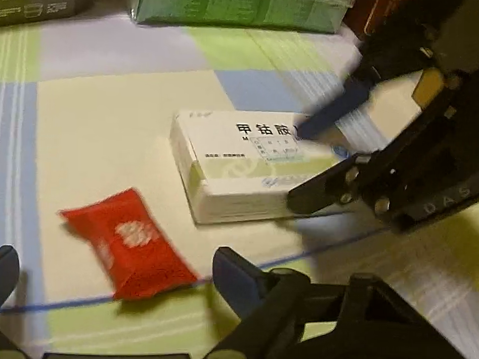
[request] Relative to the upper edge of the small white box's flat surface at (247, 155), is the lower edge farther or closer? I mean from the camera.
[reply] Closer.
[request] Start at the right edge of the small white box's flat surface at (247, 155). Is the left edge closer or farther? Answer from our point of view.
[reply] Closer.
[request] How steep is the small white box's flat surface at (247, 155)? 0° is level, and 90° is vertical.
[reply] 1 degree.
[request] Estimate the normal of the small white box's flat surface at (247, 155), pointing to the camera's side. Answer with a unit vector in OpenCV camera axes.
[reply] (0.31, -0.62, -0.71)
